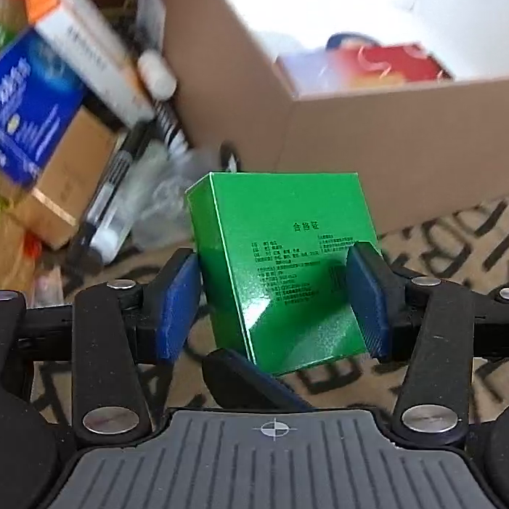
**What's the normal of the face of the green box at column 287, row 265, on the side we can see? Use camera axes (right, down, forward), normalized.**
(0.42, -0.29, -0.86)

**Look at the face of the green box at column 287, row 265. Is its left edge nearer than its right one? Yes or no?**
Yes.

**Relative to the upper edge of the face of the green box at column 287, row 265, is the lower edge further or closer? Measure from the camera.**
Closer.

